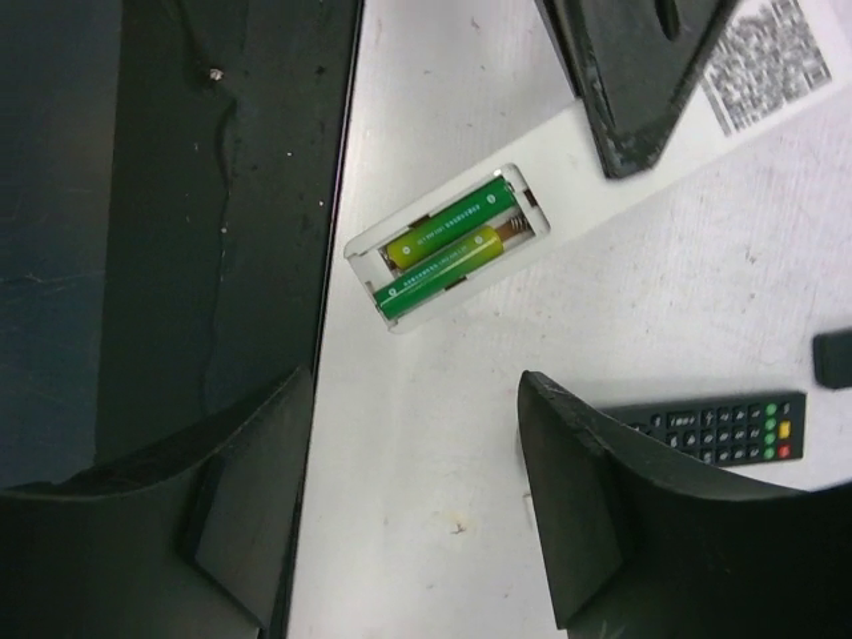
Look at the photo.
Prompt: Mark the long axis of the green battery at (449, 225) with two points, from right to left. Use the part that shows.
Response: (511, 187) and (390, 261)

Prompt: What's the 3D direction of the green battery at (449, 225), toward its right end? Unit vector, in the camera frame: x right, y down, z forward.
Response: x=0.84, y=-0.47, z=-0.29

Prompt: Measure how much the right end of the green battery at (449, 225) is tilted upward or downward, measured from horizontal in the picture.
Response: 31° up

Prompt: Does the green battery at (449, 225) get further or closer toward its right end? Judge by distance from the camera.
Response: Closer

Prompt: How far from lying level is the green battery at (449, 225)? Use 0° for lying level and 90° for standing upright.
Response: 15°

